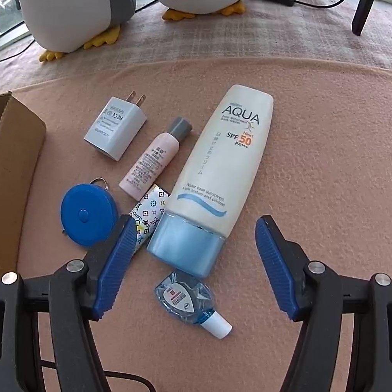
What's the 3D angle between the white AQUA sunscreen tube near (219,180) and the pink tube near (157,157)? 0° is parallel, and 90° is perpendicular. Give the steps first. Ends: upper (256,89); lower (177,269)
Axis, lower to upper (right, down, forward): (0.41, -0.89, 0.20)
Other ends: upper (186,120); lower (128,194)
Other axis, lower to upper: (0.56, -0.81, 0.18)
Result: 10°
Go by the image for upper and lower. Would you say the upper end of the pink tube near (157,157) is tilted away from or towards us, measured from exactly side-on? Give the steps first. Ends: upper (186,120); lower (128,194)
Axis, lower to upper (right, down, forward): (0.56, -0.81, 0.18)
Result: away from us
